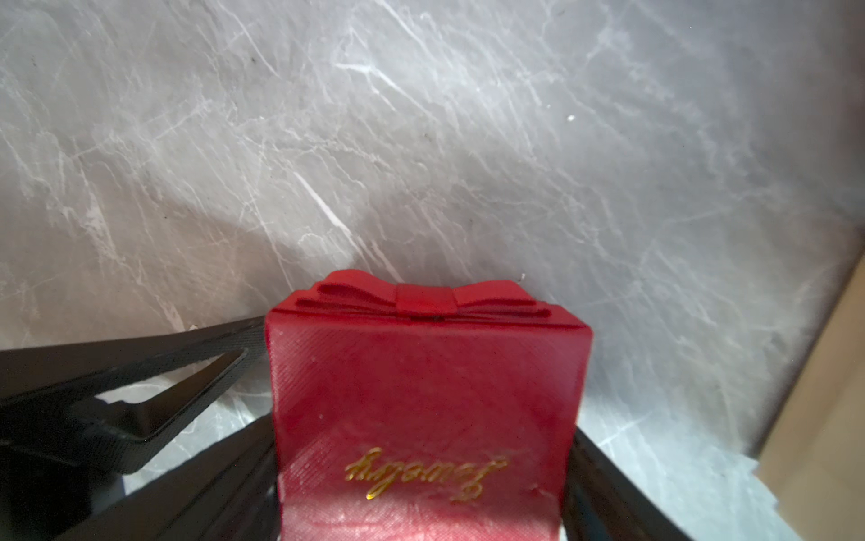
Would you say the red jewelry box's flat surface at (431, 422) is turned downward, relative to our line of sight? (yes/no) Yes
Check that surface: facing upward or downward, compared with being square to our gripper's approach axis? Up
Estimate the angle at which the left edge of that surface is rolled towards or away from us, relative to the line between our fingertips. 1 degree towards
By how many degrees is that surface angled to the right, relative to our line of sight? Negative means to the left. 3
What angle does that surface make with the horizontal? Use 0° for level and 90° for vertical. 12 degrees
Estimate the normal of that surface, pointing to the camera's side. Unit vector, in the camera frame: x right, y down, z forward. (0.04, 0.17, -0.98)
